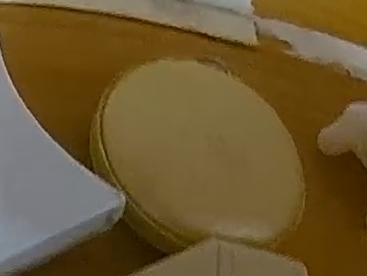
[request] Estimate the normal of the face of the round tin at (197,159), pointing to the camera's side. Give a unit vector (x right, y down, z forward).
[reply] [0.37, -0.51, -0.78]
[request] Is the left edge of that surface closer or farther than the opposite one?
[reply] closer
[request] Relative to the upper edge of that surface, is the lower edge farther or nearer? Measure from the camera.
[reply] nearer
